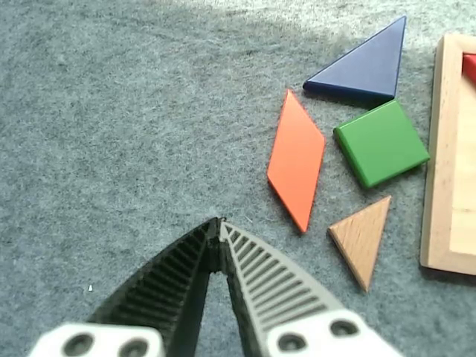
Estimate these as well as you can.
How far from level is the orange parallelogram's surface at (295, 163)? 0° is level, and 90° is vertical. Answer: 1 deg.
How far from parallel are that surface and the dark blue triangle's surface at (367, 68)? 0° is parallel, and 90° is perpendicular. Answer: 1 deg.
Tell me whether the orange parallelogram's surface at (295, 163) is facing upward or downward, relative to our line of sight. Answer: Upward.
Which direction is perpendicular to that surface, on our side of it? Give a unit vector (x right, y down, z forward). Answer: x=-0.09, y=-0.15, z=-0.99
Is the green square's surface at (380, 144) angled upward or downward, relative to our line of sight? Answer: Upward.
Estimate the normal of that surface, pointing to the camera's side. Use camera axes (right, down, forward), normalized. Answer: x=-0.07, y=-0.15, z=-0.99
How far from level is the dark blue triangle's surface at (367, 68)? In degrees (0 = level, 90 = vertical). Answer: 0 deg.
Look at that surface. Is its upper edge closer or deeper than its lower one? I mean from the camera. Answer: Deeper.
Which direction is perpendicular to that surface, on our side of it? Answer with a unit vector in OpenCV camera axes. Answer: x=-0.07, y=-0.15, z=-0.99
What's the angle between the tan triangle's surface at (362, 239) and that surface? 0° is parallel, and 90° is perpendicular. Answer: 1 deg.
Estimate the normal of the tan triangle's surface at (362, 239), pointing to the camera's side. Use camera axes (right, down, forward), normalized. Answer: x=-0.06, y=-0.15, z=-0.99
